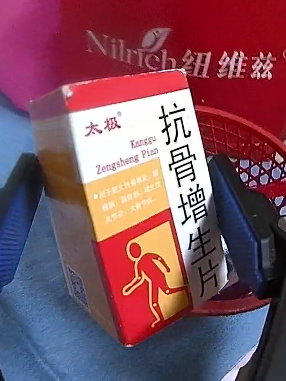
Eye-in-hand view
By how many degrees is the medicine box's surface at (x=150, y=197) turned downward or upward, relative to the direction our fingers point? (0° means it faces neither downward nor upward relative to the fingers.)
29 deg up.
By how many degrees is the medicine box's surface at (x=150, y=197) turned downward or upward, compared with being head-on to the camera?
7 deg down.
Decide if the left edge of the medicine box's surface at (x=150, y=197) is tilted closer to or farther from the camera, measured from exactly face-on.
Closer.
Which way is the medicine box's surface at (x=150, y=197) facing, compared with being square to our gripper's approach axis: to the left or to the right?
Right.
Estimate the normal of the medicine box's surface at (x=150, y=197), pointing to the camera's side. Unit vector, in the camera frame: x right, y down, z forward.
(0.54, 0.09, -0.84)
